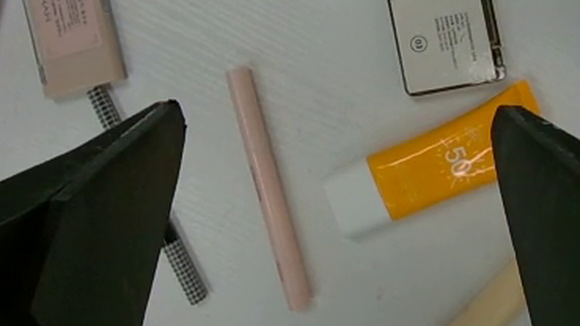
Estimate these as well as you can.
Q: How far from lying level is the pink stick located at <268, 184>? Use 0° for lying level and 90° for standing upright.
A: 0°
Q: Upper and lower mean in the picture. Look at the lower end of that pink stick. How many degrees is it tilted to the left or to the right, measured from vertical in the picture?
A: 15° right
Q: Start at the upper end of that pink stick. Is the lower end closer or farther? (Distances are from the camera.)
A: farther
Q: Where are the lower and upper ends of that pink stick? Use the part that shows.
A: <302, 311> and <237, 66>
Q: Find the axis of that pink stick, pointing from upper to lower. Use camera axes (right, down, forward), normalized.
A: x=0.27, y=0.95, z=0.13
